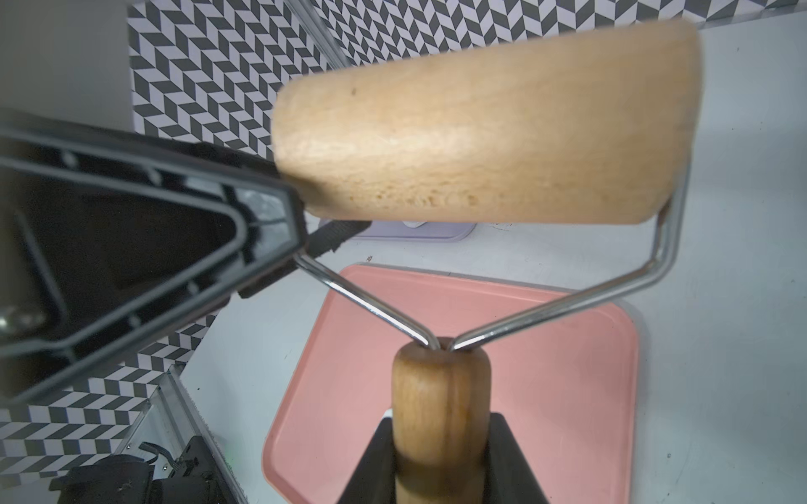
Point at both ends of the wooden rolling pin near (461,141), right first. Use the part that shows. (697,118) and (275,160)
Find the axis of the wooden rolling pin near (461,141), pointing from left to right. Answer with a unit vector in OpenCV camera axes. (0.94, 0.01, -0.35)
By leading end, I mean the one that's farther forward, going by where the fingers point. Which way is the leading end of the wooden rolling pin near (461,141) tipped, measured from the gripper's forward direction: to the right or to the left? Left.
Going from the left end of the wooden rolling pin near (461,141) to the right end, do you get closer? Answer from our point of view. Yes.
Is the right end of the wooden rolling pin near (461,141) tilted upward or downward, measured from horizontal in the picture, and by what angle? 6° up.
